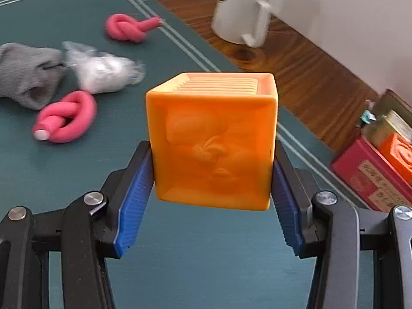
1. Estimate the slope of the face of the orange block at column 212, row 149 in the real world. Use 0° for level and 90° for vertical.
65°
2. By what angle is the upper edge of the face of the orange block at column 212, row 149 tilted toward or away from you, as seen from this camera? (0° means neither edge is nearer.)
toward by 25°
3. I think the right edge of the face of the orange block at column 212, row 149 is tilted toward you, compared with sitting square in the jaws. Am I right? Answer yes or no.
yes
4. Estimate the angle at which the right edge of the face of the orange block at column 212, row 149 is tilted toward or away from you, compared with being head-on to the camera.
toward by 11°
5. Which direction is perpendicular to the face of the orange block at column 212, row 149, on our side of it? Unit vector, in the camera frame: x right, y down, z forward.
[-0.19, 0.44, -0.88]
